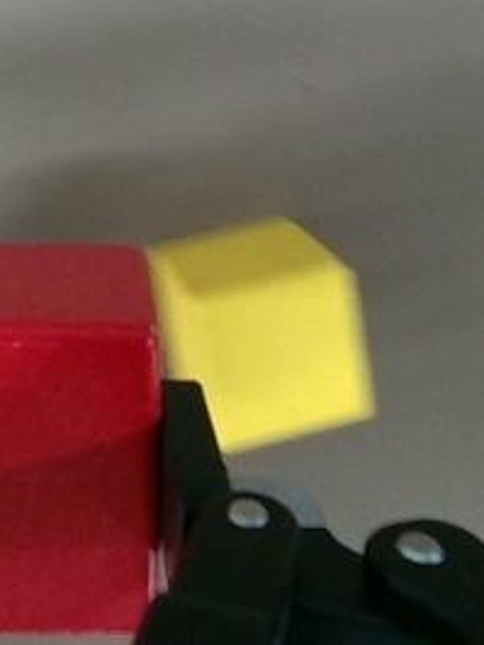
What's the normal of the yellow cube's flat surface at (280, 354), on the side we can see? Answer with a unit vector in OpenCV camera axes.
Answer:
[0.34, 0.35, -0.88]
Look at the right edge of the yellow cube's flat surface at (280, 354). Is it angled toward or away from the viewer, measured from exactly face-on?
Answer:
Away from the viewer
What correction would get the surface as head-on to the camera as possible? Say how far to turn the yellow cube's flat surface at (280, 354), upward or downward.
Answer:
Turn it 24° upward
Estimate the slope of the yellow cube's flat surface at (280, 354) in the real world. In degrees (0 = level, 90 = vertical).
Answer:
4°
